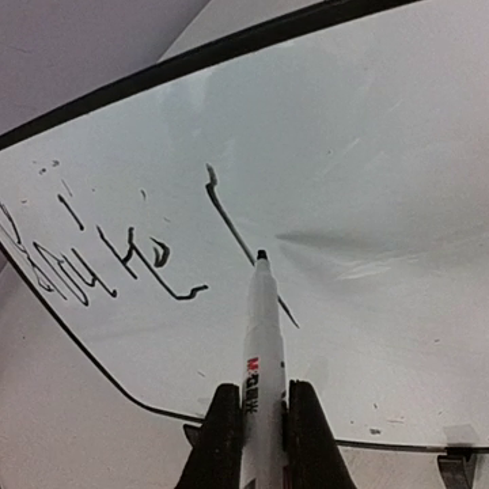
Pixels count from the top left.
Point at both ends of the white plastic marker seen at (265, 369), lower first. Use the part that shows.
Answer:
(268, 488) and (262, 250)
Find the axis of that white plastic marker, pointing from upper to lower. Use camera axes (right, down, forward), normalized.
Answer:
[-0.03, 0.48, -0.88]
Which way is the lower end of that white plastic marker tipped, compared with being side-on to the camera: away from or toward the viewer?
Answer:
Toward
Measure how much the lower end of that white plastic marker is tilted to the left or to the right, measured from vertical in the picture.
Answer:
1° right
